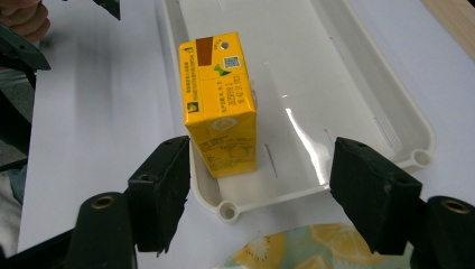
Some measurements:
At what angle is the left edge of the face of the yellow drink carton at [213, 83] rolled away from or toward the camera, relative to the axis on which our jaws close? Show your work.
Normal (right, down, forward): [-0.05, -0.43, -0.90]
Line between the fingertips: [1.00, 0.01, 0.01]
Result: away from the camera by 3 degrees
